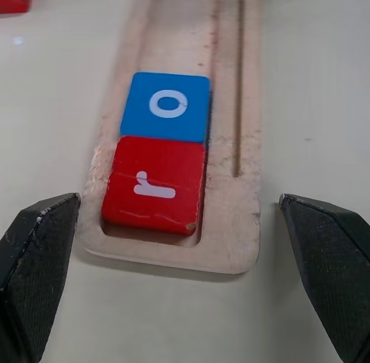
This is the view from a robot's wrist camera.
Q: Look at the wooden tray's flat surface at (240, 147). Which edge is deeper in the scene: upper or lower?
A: The upper edge
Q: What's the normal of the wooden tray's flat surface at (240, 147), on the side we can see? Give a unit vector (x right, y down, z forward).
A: (0.02, -0.43, -0.90)
